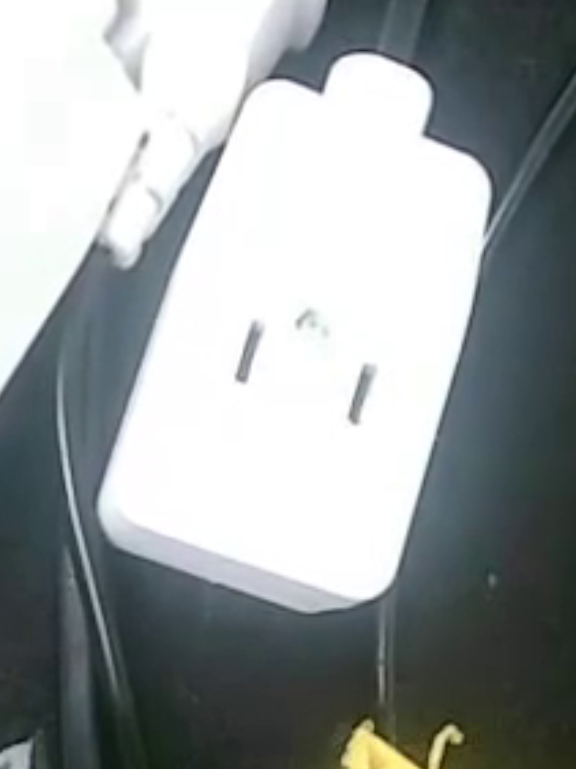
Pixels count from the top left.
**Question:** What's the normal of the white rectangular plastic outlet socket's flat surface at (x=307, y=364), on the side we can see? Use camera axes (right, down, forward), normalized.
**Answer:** [0.23, -0.28, -0.93]

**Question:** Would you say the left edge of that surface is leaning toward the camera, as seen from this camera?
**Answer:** Yep.

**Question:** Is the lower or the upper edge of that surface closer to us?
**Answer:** Lower.

